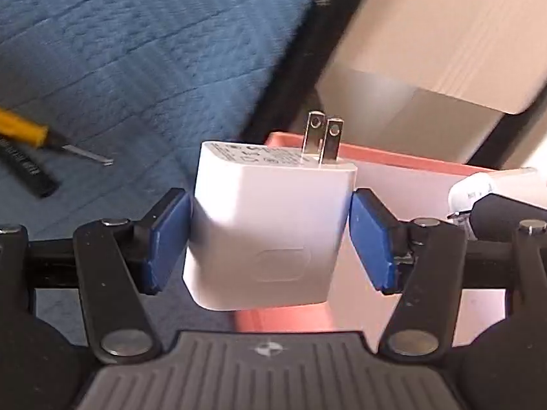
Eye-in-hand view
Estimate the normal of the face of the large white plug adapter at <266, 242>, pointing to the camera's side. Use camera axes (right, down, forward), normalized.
x=0.19, y=0.37, z=-0.91
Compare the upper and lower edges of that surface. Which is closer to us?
Upper.
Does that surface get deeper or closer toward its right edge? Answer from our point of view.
Deeper.
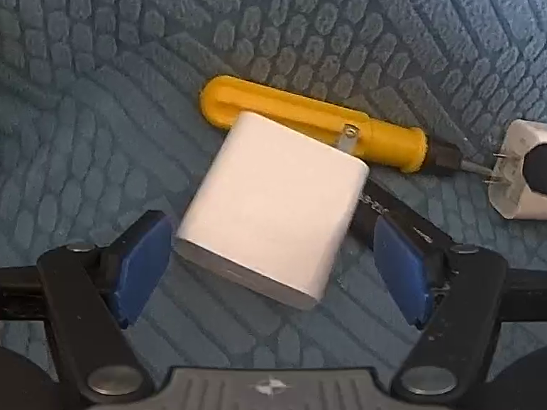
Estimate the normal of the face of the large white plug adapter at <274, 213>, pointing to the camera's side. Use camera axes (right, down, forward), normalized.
x=0.13, y=-0.29, z=-0.95
